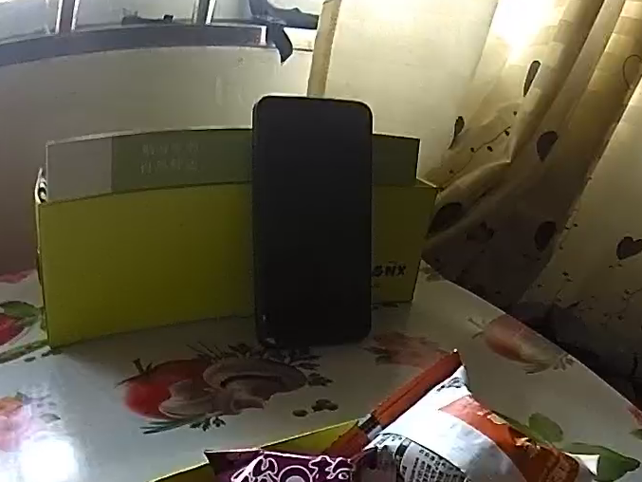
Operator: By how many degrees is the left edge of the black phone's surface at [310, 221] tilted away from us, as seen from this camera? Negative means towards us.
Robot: -21
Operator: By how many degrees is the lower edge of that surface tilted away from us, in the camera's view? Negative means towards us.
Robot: -4
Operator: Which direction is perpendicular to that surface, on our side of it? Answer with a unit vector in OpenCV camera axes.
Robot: (0.37, -0.03, -0.93)
